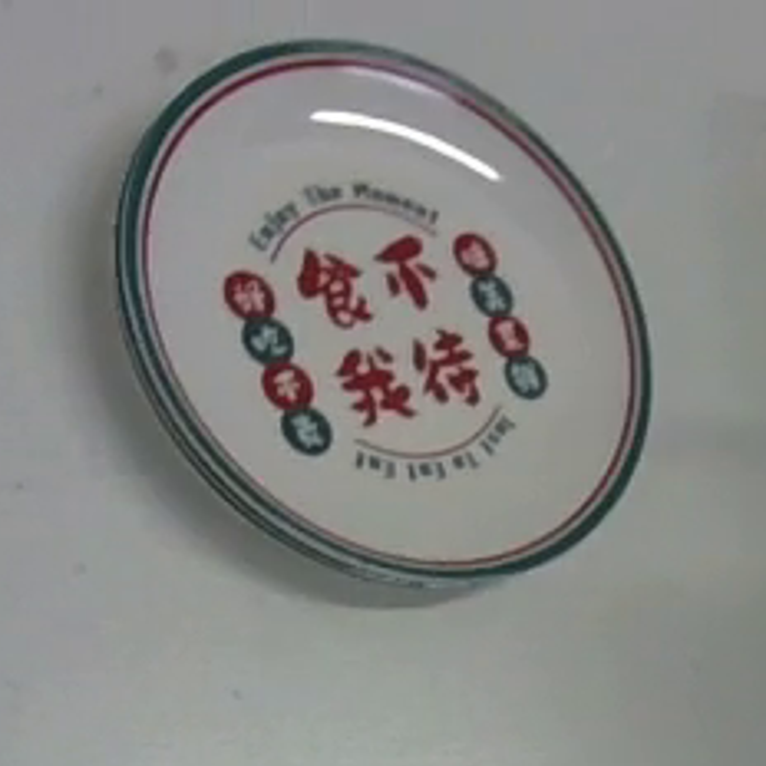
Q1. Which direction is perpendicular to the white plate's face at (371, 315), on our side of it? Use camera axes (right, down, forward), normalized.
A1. x=0.36, y=-0.47, z=-0.81

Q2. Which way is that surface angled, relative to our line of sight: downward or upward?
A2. Upward

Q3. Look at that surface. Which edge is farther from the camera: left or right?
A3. The right edge

